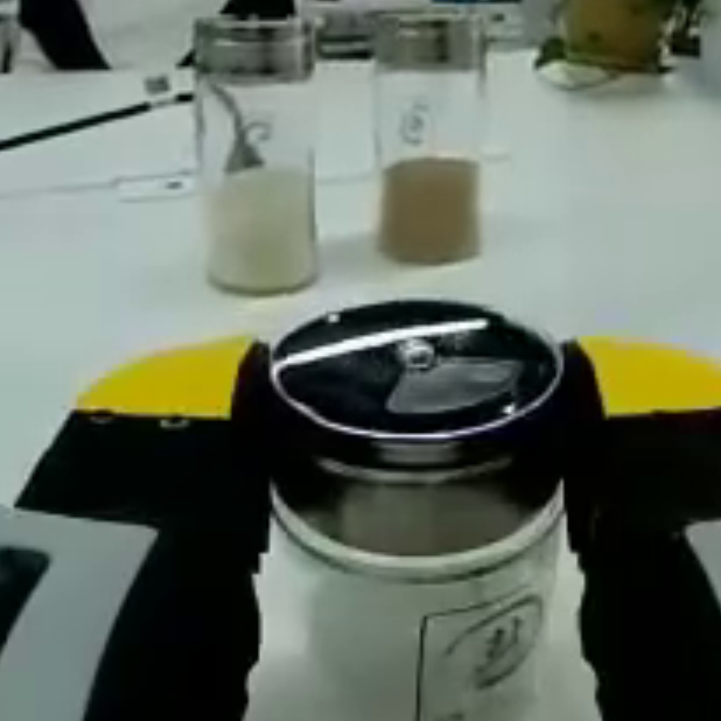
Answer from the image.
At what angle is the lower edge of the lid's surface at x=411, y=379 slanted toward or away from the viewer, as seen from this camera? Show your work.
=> Normal (right, down, forward): [0.00, -0.83, -0.56]
Result: 54° toward
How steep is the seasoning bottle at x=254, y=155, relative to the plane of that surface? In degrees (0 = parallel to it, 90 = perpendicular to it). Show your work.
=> Ends: upper x=253, y=18; lower x=260, y=292
Axis, lower to upper (right, down, forward): [0.00, -0.87, -0.50]
Other normal: [0.00, -0.83, -0.56]
Result: 86°
